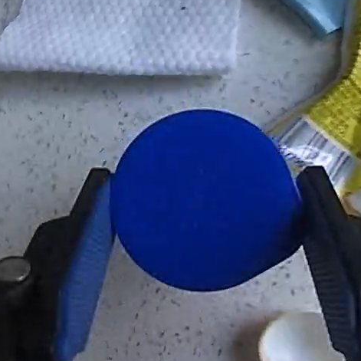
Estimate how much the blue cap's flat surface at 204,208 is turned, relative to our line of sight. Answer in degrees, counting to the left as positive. 5
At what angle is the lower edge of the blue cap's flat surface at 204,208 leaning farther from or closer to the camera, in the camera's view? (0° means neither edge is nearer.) 6° closer
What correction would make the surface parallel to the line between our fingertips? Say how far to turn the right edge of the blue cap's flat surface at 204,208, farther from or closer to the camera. Turn it 4° farther from the camera
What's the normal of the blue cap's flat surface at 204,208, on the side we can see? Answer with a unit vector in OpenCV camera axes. (-0.13, -0.16, -0.98)
